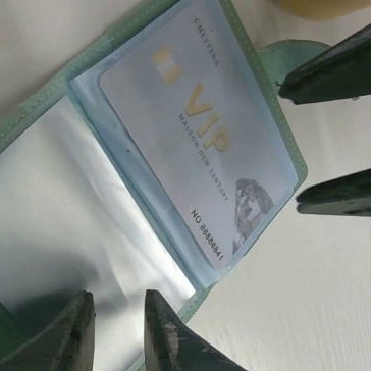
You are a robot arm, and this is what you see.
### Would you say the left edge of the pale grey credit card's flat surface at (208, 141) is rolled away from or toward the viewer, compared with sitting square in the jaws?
Toward the viewer

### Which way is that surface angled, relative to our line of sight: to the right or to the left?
To the right

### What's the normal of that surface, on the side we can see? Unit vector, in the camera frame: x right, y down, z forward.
[0.63, 0.00, -0.78]

